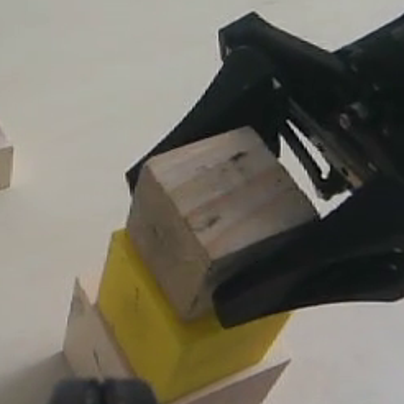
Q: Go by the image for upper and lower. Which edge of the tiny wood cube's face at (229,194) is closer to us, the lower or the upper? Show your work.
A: Normal (right, down, forward): x=0.17, y=-0.57, z=-0.81
Result: lower
